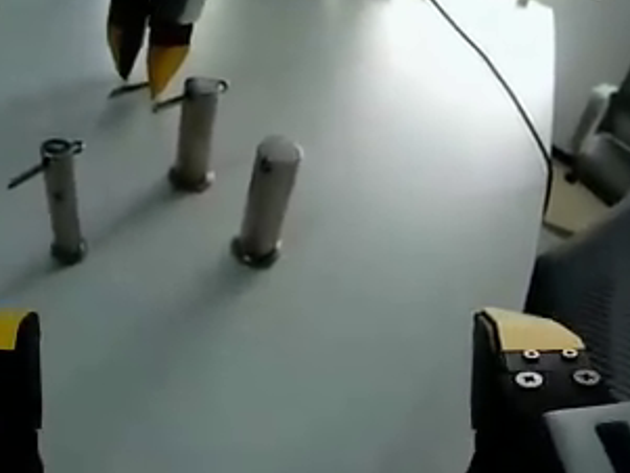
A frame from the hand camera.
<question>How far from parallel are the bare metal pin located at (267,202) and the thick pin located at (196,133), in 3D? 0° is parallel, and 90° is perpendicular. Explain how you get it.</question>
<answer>Ends: lower (251,266); upper (282,137)
Axis, upper to lower (right, down, forward): x=-0.24, y=0.70, z=0.68
Other ends: upper (202,77); lower (190,190)
Other axis, lower to upper: x=0.24, y=-0.67, z=-0.70
Result: 2°</answer>
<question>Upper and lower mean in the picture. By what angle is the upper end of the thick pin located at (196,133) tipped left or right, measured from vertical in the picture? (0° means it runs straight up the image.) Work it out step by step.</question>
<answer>Ends: upper (202,77); lower (190,190)
Result: 6° right</answer>
